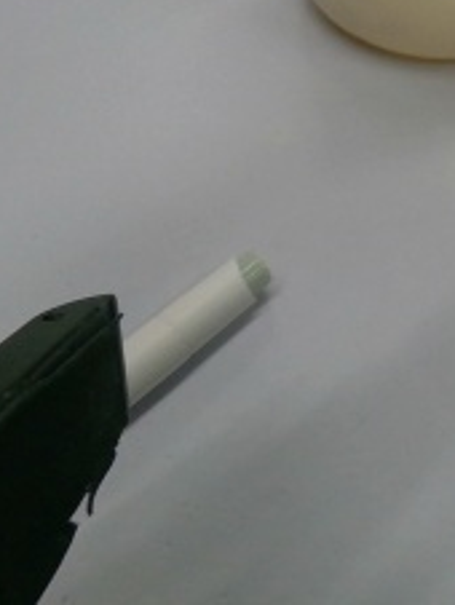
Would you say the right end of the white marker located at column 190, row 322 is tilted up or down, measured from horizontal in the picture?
Up.
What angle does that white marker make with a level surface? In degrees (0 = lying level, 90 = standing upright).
1°.
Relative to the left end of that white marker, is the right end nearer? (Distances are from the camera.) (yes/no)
No.
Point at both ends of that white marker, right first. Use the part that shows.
column 263, row 262 and column 113, row 385
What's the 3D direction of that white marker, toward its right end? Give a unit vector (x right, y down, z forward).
[0.73, -0.62, 0.28]
